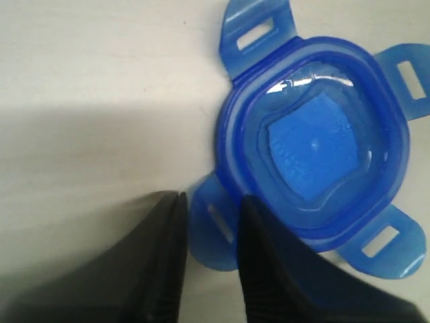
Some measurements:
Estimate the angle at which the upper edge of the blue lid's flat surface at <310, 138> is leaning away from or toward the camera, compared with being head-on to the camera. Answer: 3° toward the camera
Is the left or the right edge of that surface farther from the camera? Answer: the right edge
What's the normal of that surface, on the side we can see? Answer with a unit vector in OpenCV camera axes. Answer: (0.28, 0.11, -0.95)
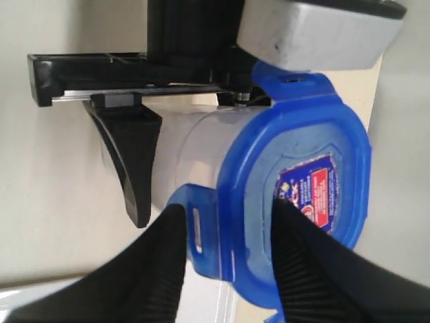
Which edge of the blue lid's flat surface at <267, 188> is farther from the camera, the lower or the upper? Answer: the lower edge
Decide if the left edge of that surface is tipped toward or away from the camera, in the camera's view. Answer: toward the camera
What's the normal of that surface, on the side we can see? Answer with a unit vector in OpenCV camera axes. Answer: (0.60, 0.17, -0.78)
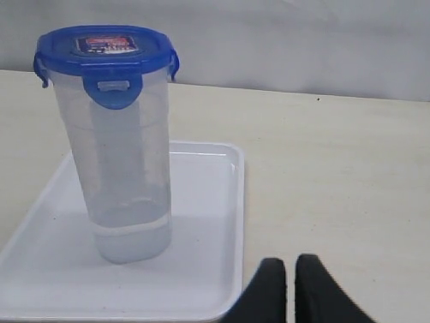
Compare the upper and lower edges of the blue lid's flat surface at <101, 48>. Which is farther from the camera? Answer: the upper edge
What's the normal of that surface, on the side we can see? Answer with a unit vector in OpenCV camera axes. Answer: (0.00, -0.84, -0.54)
